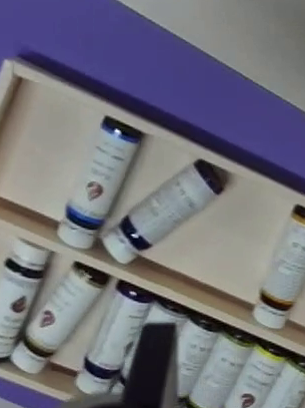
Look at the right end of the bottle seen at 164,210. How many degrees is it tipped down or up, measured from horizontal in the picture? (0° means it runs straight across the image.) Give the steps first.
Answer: Ends: right 219,168; left 108,252
Result: Up by 37°.
